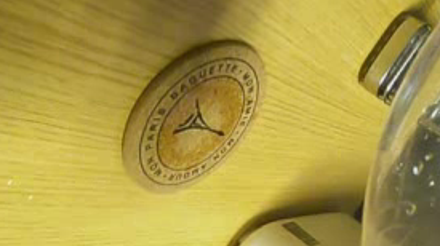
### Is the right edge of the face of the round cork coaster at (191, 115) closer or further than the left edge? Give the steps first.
Normal (right, down, forward): (0.71, 0.32, -0.62)
Result: further

